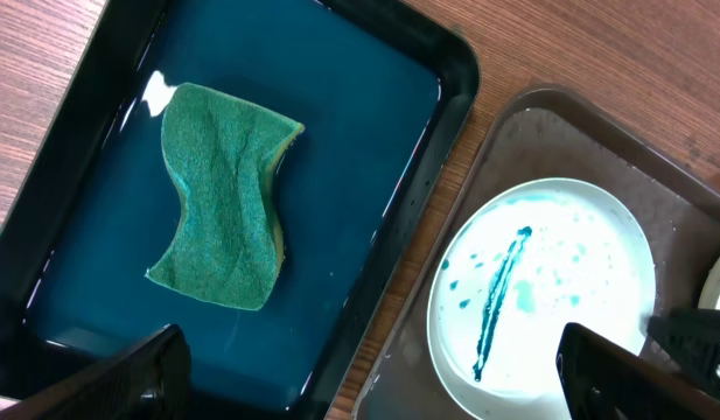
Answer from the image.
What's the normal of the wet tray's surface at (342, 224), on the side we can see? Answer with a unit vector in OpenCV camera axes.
(0.18, 0.10, -0.98)
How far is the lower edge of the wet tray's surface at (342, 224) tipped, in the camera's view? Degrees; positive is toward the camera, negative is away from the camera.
-8
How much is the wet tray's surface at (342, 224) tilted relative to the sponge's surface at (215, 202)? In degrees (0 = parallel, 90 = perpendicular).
2°
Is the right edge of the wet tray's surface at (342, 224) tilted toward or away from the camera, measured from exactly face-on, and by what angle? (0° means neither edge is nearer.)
8° away
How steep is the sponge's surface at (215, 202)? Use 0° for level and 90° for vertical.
3°
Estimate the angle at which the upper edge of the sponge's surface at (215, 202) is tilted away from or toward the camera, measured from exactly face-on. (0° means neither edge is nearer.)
7° toward
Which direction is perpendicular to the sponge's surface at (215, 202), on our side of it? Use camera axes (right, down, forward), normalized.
(0.18, 0.14, -0.97)
